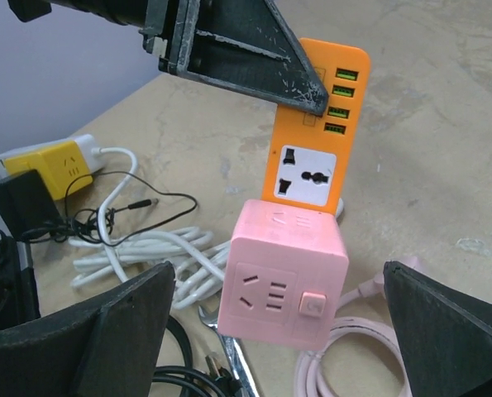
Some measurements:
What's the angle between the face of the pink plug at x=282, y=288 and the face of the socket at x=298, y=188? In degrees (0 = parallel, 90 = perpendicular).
3 deg.
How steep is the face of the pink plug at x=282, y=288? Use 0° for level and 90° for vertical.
51 deg.
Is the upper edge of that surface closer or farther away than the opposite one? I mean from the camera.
Closer.
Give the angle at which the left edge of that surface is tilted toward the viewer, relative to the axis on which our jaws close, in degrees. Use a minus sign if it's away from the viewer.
-3
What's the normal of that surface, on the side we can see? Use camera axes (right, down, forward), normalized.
(-0.15, 0.24, -0.96)
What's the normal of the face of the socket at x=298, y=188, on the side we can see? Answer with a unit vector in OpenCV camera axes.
(-0.13, 0.28, -0.95)
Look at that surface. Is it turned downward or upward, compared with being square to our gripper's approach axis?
Upward.
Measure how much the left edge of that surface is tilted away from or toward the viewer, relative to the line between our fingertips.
Away from the viewer by 2 deg.
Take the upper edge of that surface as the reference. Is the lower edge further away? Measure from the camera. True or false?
True.
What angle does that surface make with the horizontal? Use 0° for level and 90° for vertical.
54 deg.
